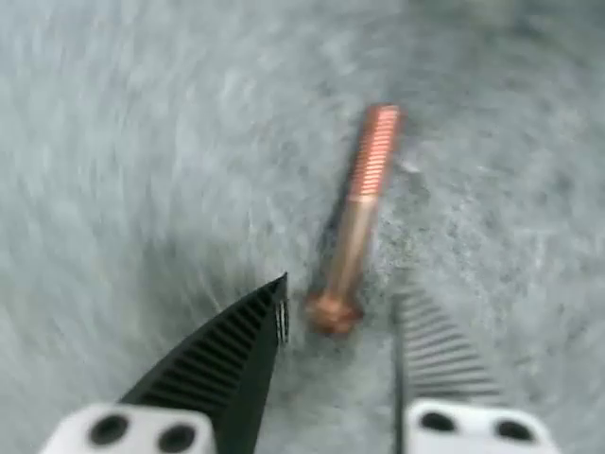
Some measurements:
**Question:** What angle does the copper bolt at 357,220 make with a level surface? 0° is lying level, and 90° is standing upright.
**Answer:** 3°

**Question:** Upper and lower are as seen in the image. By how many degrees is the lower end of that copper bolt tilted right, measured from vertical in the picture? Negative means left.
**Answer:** -14

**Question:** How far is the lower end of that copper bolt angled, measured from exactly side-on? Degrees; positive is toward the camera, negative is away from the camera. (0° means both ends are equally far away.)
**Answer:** -17

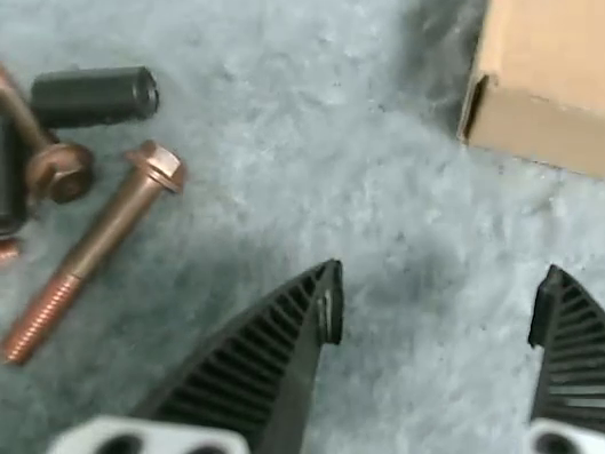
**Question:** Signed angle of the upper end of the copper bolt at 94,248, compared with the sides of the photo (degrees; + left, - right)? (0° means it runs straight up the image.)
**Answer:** -38

